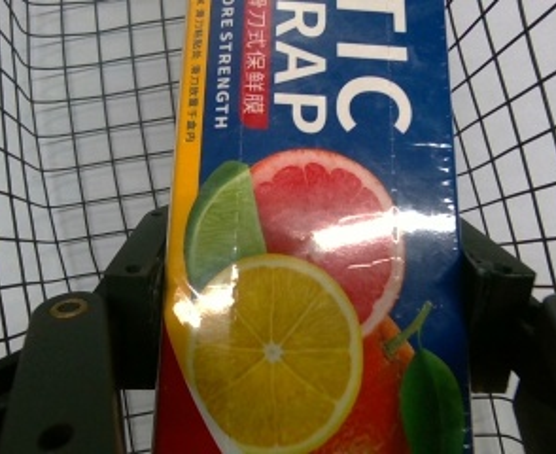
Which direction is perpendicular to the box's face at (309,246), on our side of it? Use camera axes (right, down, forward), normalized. (0.05, -0.21, -0.98)
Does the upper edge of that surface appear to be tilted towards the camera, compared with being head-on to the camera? Nope
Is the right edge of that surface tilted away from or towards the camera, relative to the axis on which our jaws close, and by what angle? 0°
